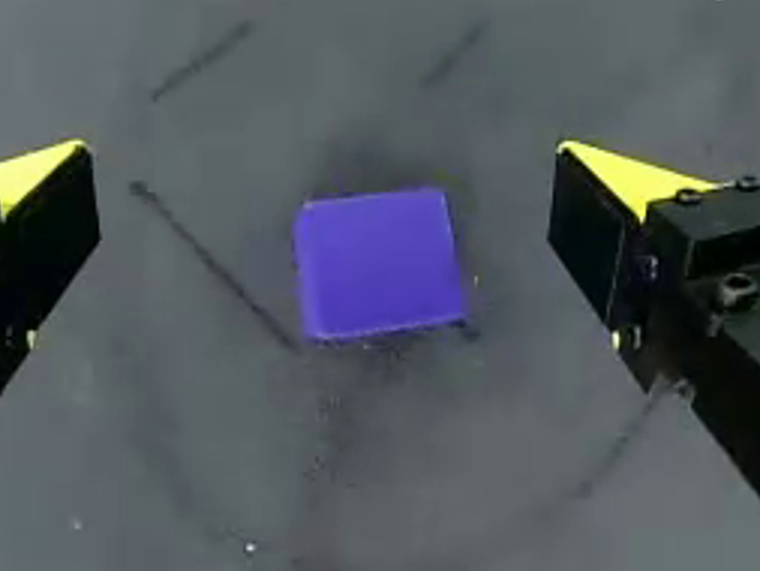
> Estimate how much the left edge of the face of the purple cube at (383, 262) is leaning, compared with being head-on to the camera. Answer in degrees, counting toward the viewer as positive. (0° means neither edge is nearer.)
7
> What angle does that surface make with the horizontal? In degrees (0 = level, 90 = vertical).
5 degrees
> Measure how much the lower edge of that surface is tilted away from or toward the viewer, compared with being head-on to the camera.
7 degrees toward
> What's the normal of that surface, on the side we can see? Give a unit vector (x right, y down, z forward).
x=0.12, y=-0.09, z=-0.99
